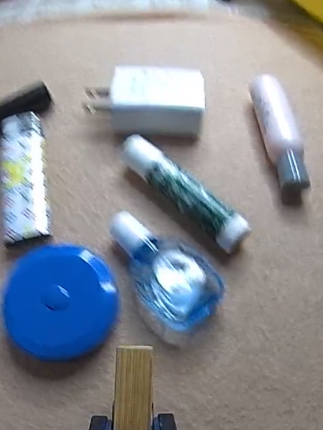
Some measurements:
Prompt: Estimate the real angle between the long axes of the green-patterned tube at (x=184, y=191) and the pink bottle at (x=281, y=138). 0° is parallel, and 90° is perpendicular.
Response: 39 deg

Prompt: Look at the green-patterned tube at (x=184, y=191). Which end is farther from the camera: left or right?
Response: The left end

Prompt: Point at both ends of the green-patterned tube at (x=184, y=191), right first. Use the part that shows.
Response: (x=242, y=244) and (x=122, y=142)

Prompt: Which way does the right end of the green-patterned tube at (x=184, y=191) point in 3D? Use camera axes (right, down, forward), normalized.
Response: x=0.68, y=0.62, z=-0.38

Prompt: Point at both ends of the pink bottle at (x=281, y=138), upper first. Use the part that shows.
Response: (x=261, y=74) and (x=298, y=204)

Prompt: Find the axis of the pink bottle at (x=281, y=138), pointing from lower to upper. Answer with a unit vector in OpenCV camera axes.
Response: x=-0.07, y=-0.91, z=0.41

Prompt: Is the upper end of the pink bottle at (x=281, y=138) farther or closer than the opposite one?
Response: Farther

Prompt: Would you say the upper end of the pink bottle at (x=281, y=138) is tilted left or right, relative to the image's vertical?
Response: Left

